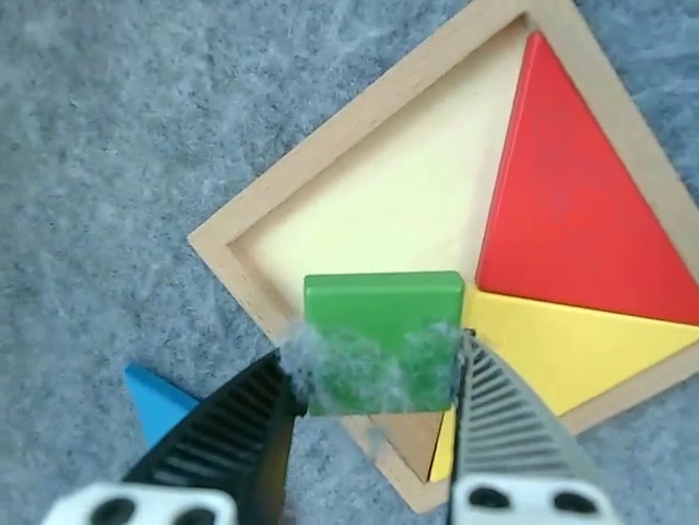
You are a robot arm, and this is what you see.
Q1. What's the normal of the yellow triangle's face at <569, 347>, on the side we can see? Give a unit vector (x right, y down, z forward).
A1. x=-0.13, y=0.31, z=-0.94

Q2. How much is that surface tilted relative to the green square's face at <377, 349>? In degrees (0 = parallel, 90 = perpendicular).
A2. 12 degrees

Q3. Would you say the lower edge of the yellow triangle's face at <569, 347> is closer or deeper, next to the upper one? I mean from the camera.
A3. Deeper

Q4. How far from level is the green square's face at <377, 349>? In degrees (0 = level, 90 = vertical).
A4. 11 degrees

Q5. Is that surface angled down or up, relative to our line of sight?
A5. Down

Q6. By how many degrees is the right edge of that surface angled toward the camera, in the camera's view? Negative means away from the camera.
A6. -3

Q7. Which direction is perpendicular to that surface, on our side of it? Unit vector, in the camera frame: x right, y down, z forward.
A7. x=0.00, y=0.16, z=-0.99

